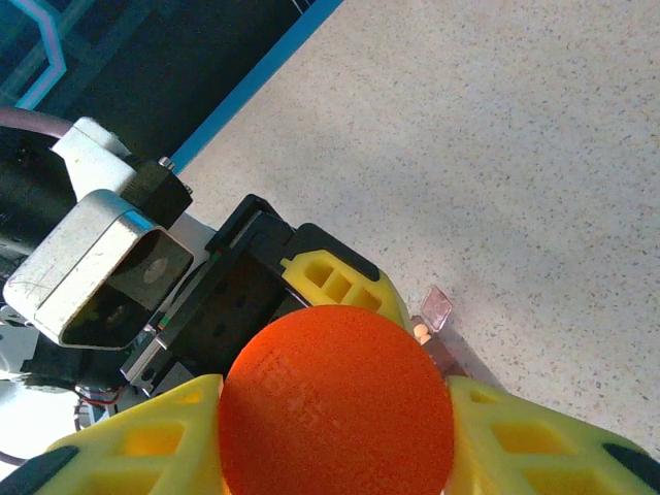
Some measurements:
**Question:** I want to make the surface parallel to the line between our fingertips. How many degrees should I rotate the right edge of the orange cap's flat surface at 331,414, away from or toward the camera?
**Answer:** Turn it 1 deg away from the camera.

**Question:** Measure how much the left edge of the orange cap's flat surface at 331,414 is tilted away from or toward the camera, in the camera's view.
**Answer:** 2 deg away.

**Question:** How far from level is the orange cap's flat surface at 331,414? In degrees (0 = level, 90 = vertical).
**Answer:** 27 deg.

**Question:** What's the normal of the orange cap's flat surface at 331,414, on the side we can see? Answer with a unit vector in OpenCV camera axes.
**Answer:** [-0.03, -0.35, -0.93]

